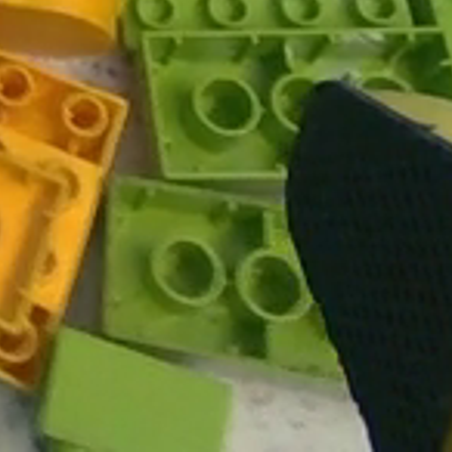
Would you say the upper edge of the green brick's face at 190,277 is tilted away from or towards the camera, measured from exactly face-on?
away

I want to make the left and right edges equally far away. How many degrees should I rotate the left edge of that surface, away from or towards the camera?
0°

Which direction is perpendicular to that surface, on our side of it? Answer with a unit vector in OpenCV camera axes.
[0.03, -0.26, -0.96]

